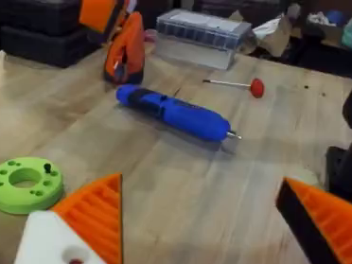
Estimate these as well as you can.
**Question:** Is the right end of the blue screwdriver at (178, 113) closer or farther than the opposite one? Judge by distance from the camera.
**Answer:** Closer

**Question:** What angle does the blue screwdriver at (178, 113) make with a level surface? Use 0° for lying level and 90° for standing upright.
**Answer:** 1 deg

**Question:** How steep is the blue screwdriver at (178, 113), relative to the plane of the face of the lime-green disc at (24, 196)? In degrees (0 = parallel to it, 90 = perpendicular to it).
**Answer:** 1 deg

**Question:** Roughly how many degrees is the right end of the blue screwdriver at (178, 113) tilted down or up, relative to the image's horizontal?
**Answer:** Down by 21 deg

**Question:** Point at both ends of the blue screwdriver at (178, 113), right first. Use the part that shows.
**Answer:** (240, 138) and (117, 90)

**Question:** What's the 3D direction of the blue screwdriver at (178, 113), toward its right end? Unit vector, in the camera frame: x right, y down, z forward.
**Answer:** x=0.85, y=0.37, z=-0.37

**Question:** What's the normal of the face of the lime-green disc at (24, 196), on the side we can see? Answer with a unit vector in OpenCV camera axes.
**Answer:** x=0.16, y=-0.84, z=-0.51

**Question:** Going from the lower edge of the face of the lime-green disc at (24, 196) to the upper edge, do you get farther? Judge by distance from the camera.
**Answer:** Yes

